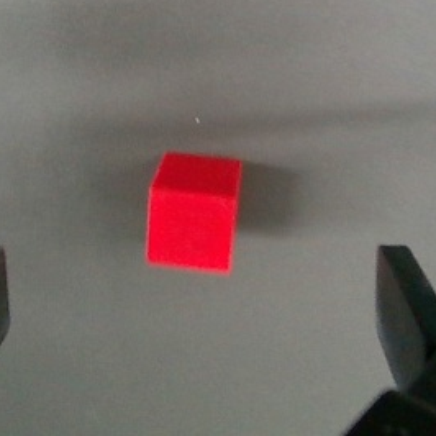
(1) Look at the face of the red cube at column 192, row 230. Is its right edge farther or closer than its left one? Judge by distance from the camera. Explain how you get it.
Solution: Normal (right, down, forward): (-0.12, 0.49, -0.86)
Result: closer
